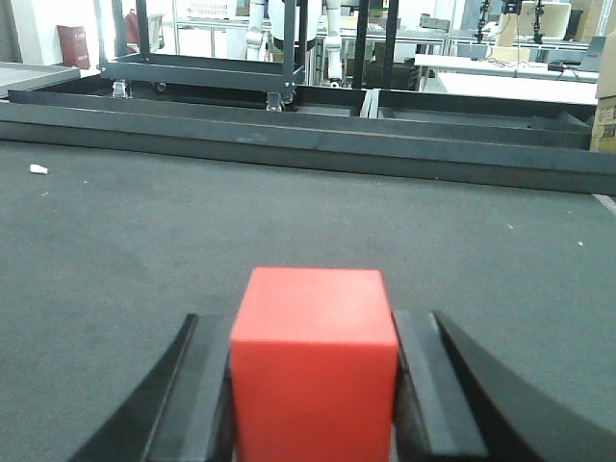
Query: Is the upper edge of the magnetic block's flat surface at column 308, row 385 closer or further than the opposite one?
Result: Closer.
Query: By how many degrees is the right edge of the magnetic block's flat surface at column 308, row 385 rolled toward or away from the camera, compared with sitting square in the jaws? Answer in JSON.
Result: {"direction": "toward", "degrees": 1}
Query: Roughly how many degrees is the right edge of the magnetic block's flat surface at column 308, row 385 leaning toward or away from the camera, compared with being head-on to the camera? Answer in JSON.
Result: {"direction": "toward", "degrees": 1}
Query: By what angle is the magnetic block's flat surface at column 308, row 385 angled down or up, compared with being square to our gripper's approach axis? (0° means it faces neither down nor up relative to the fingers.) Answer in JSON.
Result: {"direction": "up", "degrees": 2}
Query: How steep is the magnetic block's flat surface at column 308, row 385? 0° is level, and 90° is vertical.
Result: 85°.
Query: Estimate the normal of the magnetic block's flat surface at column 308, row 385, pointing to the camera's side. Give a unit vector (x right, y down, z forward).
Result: [-0.02, 0.37, -0.93]
